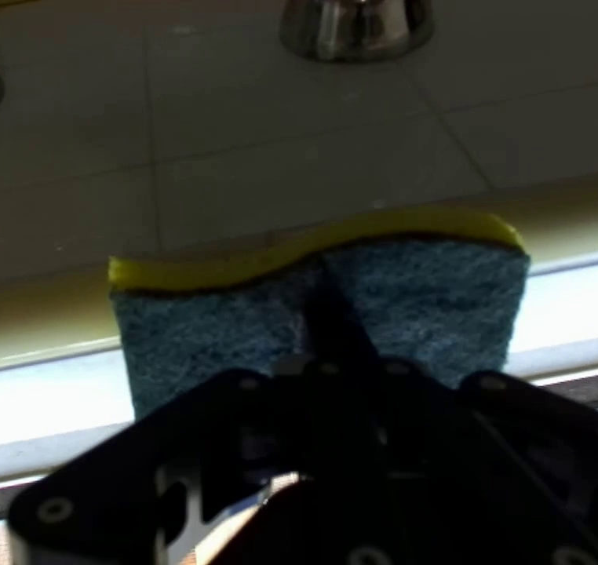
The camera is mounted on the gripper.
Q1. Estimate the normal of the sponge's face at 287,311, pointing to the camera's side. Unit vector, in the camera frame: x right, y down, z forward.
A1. [0.18, 0.55, -0.81]

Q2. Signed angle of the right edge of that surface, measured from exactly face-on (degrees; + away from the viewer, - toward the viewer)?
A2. 11

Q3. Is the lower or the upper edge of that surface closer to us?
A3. The upper edge.

